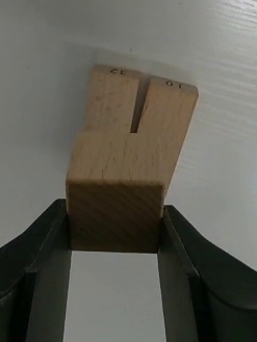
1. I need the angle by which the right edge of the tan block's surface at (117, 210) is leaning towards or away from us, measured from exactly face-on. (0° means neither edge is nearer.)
4 deg towards
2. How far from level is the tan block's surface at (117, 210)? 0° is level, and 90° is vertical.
6 deg
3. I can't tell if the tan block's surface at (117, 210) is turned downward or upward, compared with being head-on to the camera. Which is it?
Down
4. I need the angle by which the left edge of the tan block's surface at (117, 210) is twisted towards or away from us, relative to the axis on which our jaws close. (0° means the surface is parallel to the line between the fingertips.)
3 deg away
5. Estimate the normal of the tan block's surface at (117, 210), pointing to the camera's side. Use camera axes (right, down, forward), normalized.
[-0.03, 0.56, -0.83]
